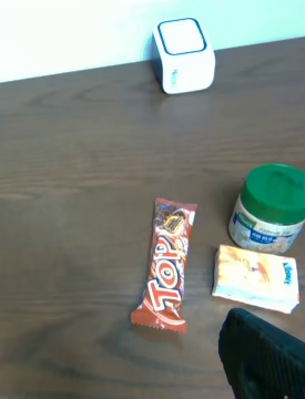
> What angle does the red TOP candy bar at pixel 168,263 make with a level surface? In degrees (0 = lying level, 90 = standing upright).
2 deg.
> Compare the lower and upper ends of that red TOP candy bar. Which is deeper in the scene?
The upper end.
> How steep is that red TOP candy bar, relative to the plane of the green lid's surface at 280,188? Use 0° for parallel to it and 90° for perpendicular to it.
1 deg.
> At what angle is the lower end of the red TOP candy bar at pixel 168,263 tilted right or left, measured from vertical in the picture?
7 deg left.
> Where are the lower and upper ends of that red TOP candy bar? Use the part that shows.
159,329 and 175,200
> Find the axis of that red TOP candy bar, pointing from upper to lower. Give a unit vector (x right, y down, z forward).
[-0.13, 0.76, -0.64]
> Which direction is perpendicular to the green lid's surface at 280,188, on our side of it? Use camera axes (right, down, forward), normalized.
[0.03, -0.63, -0.78]
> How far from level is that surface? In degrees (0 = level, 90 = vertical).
3 deg.
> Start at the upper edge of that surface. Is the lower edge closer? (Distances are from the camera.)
Yes.
